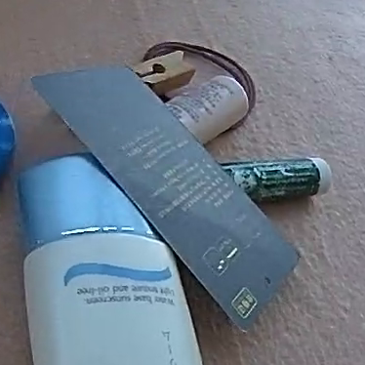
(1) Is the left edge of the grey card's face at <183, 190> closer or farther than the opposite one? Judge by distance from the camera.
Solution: Closer.
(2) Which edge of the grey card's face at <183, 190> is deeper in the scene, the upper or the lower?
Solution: The upper edge.
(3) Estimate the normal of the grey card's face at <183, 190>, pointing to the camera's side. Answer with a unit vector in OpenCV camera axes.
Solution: (0.50, -0.58, -0.65)
